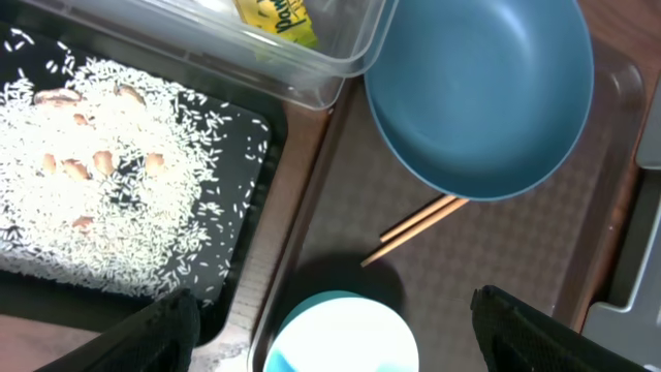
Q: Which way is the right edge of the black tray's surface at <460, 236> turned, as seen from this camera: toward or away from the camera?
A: away from the camera
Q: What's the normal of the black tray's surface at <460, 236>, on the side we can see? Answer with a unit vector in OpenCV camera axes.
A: (0.20, 0.05, -0.98)
